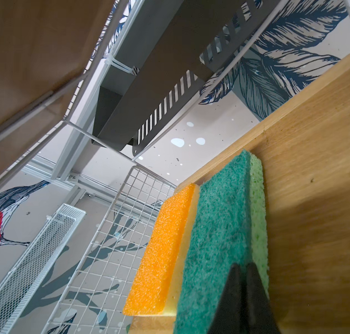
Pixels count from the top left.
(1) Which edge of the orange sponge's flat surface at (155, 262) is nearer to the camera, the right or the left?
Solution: The right edge
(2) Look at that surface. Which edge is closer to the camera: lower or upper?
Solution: The lower edge
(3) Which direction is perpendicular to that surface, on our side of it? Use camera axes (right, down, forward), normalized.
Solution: [-0.83, -0.50, -0.26]
